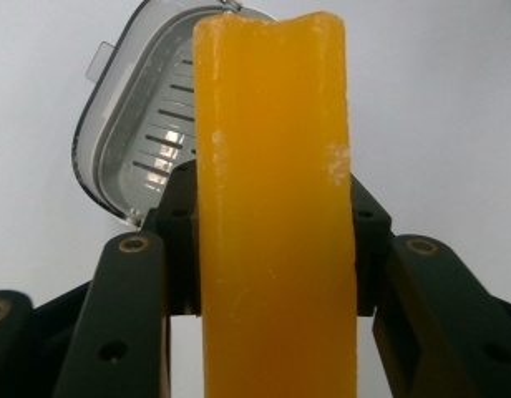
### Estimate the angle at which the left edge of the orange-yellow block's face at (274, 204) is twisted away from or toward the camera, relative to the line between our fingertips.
1° toward the camera

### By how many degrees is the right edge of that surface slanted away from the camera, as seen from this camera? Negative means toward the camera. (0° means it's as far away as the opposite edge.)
7

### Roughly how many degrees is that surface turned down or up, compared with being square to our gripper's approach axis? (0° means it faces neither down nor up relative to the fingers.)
19° up

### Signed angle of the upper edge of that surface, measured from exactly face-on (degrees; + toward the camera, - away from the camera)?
0

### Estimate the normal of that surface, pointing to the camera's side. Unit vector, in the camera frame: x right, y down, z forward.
x=0.07, y=-0.02, z=-1.00

